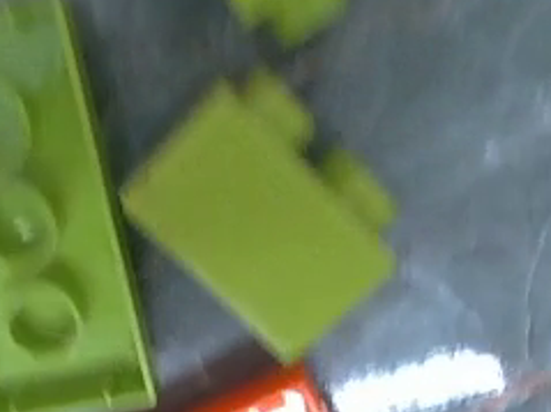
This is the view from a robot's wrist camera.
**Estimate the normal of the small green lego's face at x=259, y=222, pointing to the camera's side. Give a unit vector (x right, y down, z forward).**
[0.05, 0.21, -0.98]

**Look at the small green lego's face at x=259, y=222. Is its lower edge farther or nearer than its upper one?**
farther

